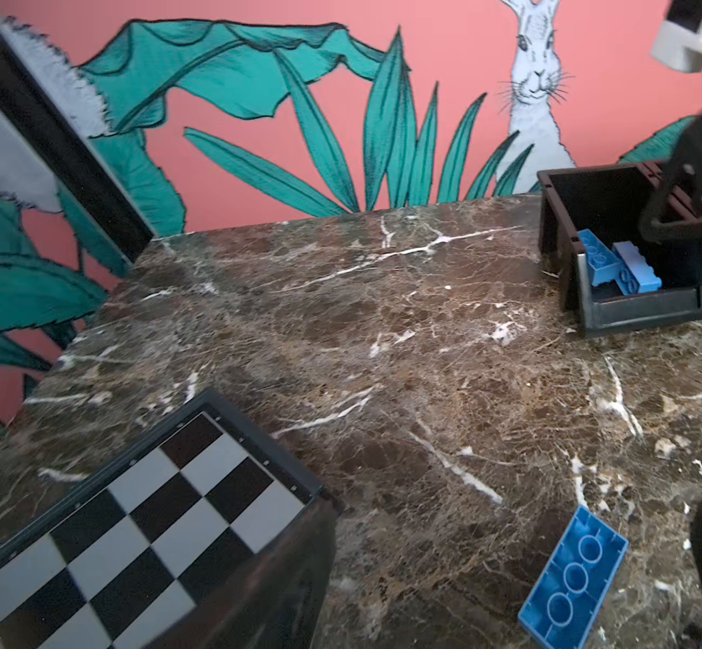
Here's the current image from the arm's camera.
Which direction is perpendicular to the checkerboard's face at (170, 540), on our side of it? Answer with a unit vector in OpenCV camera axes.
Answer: x=-0.29, y=-0.70, z=-0.65
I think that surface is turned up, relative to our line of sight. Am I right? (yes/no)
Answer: yes
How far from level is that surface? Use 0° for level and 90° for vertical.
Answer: 1°
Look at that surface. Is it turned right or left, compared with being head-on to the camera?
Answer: left
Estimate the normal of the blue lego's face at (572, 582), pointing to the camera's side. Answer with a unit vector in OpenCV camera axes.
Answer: x=-0.29, y=-0.73, z=-0.62
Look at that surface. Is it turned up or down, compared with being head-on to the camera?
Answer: up
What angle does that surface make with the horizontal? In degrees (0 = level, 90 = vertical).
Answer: 3°
